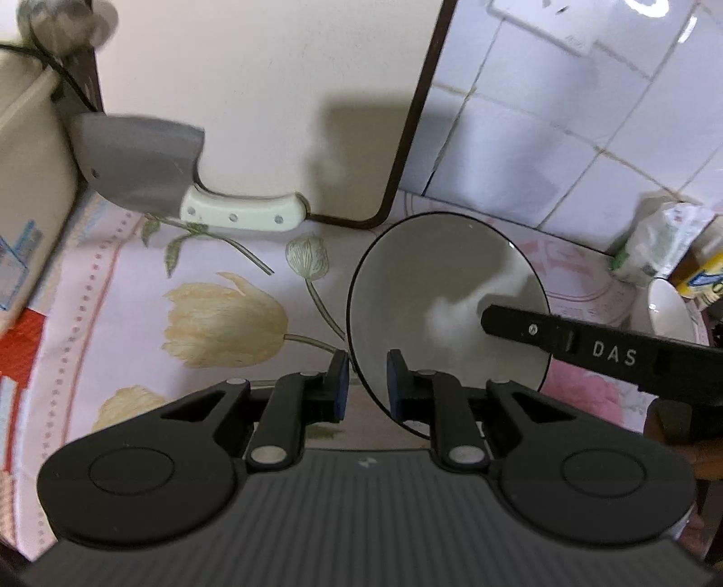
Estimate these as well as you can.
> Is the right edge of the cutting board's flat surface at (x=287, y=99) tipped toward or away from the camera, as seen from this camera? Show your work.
Normal (right, down, forward): (-0.07, 0.79, -0.61)
Result: toward the camera
